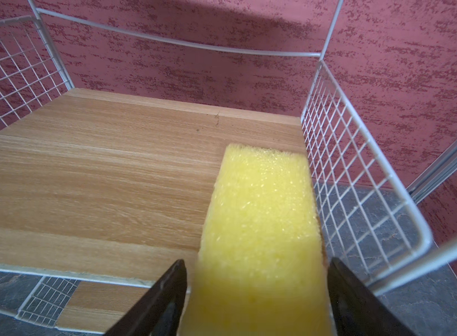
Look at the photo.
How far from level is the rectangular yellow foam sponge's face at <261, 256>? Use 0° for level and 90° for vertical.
2°
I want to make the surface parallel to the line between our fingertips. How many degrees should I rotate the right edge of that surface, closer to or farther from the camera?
turn it closer to the camera by 7°
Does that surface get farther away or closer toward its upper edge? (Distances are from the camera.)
farther away
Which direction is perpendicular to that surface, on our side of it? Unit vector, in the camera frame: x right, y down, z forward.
[0.04, -0.70, -0.72]
